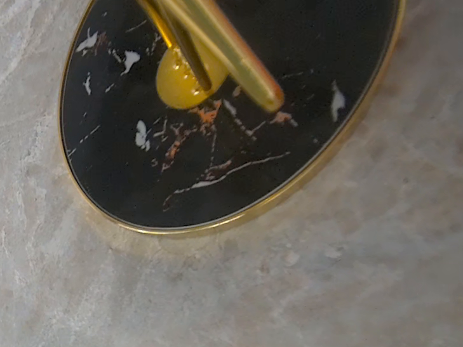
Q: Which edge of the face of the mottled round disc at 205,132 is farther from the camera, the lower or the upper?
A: upper
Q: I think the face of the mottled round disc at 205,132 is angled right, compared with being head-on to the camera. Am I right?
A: no
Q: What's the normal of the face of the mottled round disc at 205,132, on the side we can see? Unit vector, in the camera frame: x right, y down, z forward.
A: (-0.15, -0.22, -0.96)
